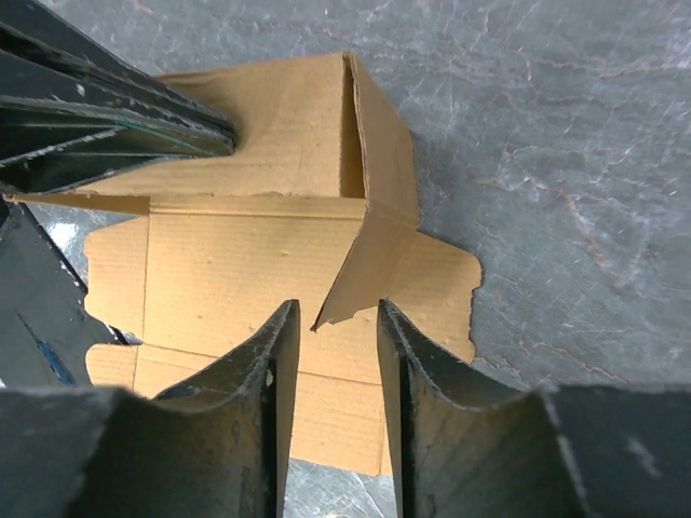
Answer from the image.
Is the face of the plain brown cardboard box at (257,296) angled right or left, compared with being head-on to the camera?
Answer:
left
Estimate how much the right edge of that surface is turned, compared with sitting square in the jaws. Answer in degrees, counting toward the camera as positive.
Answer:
21
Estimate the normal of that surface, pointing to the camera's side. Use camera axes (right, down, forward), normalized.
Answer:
[-0.35, 0.00, -0.94]
